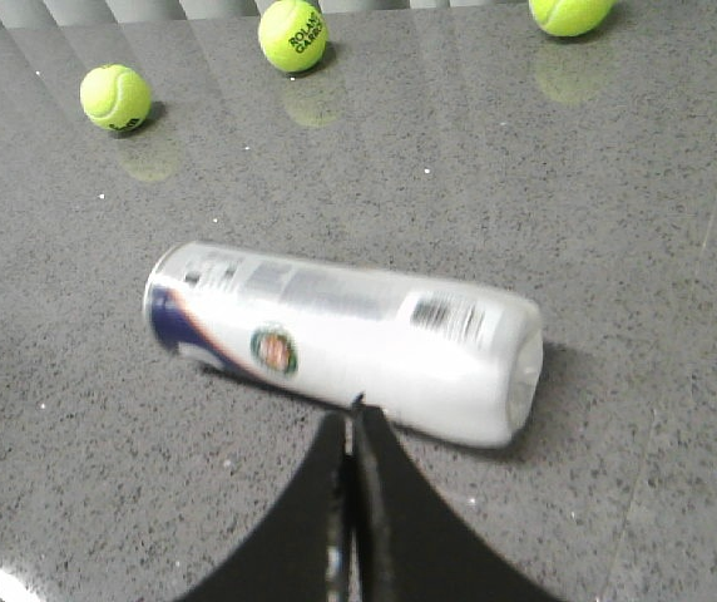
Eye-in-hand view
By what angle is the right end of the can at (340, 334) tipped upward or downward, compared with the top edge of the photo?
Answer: 14° down
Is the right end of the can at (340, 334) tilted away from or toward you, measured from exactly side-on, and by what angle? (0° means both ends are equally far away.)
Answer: 30° toward
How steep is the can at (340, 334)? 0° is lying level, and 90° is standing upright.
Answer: 2°
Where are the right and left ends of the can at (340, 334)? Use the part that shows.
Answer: (537, 384) and (146, 285)
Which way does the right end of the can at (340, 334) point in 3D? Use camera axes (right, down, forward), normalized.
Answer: x=0.88, y=0.19, z=-0.44
